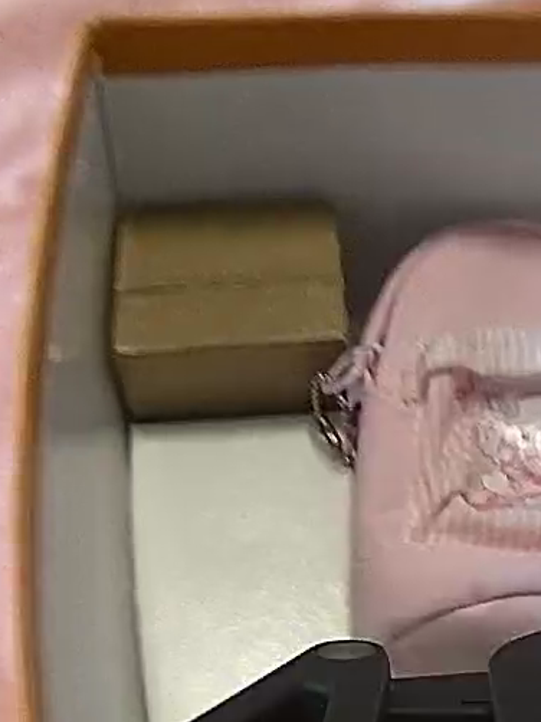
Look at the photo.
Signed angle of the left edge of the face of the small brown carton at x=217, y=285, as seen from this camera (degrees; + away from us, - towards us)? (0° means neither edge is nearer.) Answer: 4
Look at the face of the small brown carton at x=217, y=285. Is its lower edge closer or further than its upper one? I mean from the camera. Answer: closer
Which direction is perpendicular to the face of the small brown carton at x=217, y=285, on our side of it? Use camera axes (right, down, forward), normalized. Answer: (-0.02, -0.52, -0.85)
